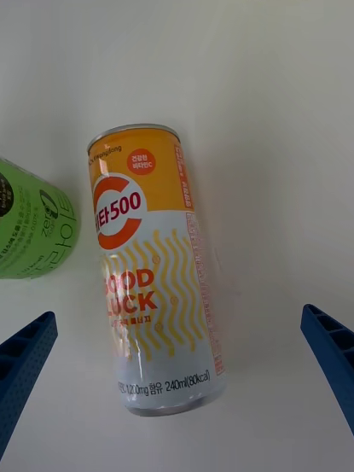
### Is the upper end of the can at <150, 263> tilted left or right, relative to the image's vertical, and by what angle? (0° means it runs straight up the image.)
Left by 9 degrees

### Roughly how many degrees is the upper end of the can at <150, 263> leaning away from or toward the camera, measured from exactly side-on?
Away by 7 degrees

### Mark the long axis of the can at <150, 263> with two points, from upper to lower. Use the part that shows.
<127, 125> and <175, 413>

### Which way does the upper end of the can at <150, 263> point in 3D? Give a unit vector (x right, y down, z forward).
(-0.18, -0.97, 0.17)

